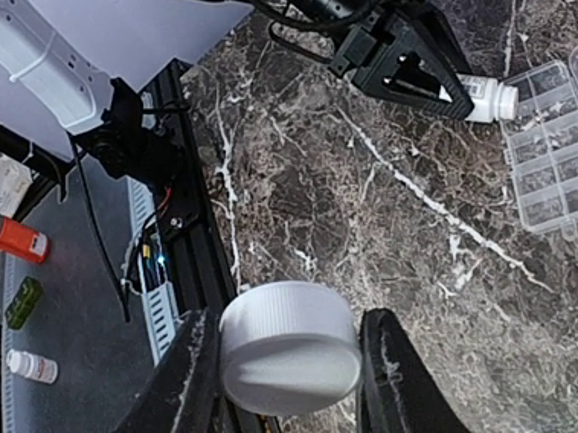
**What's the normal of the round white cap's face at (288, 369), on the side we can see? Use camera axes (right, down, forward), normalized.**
(0.04, 0.52, -0.85)

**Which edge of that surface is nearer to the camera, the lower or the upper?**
The upper edge

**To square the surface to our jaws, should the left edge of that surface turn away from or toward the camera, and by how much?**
Turn it away from the camera by 3 degrees

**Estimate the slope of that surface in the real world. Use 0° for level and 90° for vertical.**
65 degrees

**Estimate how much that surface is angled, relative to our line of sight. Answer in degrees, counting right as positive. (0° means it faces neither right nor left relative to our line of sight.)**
4

